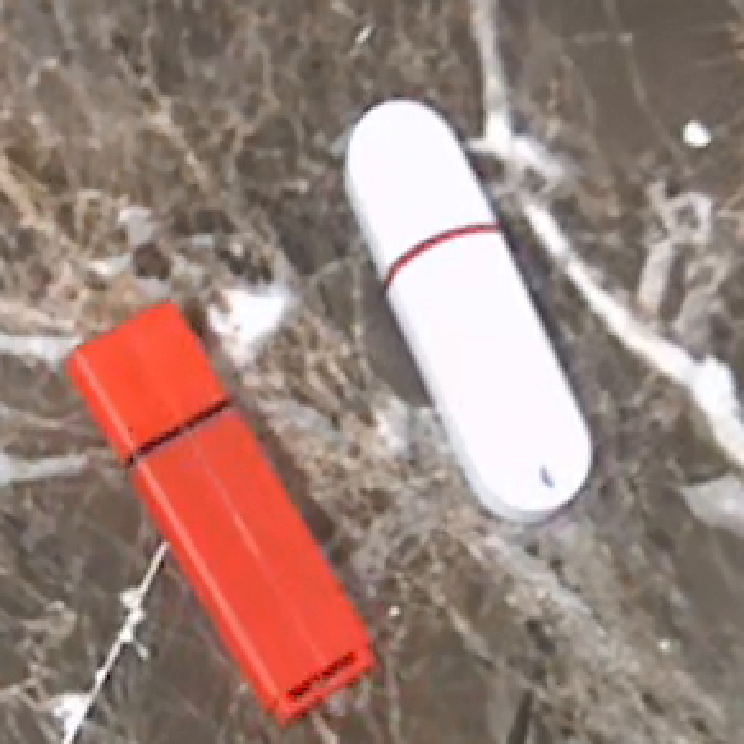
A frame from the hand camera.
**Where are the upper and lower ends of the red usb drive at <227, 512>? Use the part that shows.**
<117, 322> and <335, 696>

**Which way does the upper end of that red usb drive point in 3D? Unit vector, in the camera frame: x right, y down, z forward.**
(-0.53, -0.82, 0.23)

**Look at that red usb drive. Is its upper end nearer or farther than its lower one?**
farther

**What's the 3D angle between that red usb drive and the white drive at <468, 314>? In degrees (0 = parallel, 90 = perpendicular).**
9°

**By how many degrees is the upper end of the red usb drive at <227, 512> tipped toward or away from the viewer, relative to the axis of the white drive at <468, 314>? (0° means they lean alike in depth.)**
2° toward the viewer

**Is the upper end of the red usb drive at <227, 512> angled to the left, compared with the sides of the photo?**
yes

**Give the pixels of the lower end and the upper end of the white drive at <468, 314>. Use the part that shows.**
<552, 514> and <380, 106>

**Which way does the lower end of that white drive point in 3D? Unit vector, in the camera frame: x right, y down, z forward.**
(0.39, 0.87, -0.28)

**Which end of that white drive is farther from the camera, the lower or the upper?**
the upper end

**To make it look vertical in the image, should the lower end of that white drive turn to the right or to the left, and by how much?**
turn it 23° to the left

